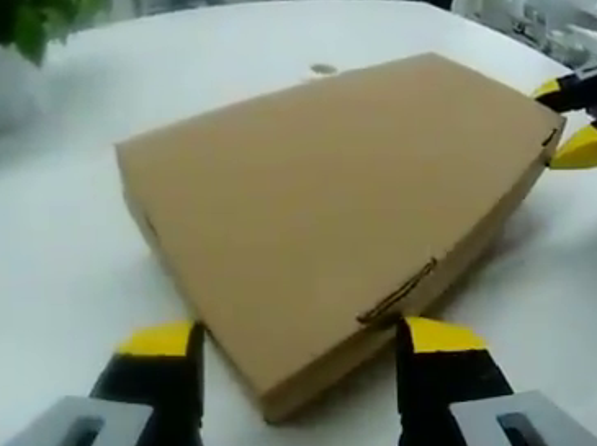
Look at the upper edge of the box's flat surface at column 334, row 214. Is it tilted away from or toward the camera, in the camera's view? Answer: away from the camera
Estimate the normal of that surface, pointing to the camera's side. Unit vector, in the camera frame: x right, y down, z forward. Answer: (0.03, -0.67, -0.74)
